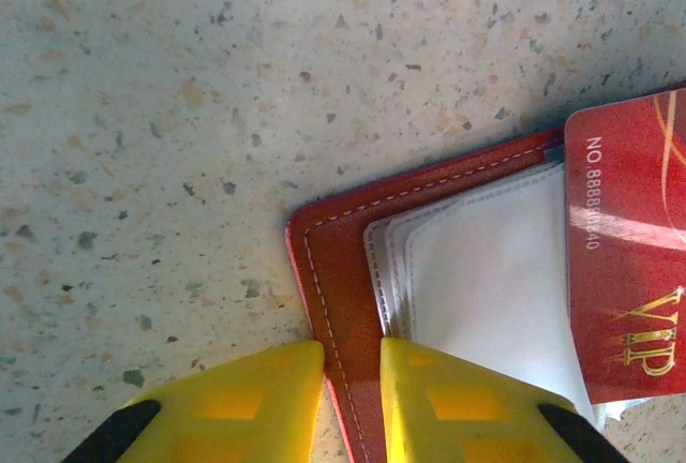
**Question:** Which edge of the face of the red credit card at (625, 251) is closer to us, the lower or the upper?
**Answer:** Upper.

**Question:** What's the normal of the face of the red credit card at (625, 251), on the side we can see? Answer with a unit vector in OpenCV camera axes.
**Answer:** x=-0.10, y=0.46, z=-0.88

